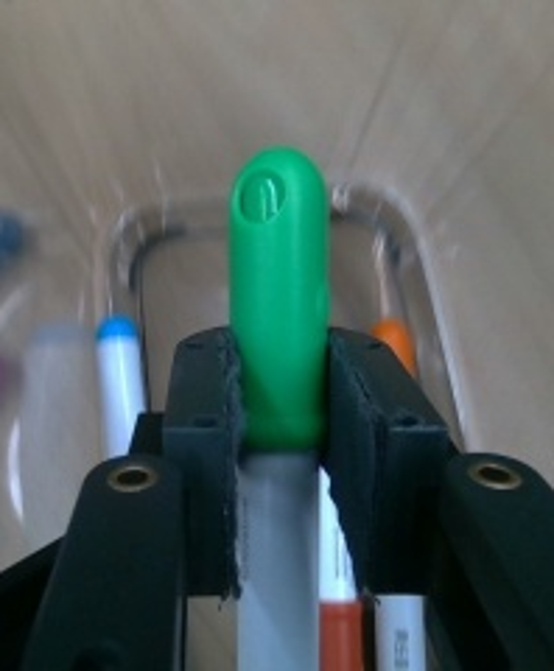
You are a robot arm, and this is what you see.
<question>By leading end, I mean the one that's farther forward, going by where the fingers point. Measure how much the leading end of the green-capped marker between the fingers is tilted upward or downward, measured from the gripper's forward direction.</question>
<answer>69 deg upward</answer>
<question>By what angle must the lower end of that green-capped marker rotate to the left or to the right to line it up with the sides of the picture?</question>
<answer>turn it 2 deg to the left</answer>
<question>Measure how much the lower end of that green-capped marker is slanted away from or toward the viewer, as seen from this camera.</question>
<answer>7 deg toward the viewer</answer>
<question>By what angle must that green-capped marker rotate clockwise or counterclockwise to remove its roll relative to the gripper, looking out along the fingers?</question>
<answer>turn it 2 deg clockwise</answer>
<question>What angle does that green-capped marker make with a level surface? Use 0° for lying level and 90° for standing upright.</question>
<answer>11 deg</answer>
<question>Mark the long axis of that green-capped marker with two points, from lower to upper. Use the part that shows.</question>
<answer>(286, 449) and (278, 149)</answer>
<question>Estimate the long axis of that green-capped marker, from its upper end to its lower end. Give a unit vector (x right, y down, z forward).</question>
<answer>[0.03, 1.00, -0.06]</answer>
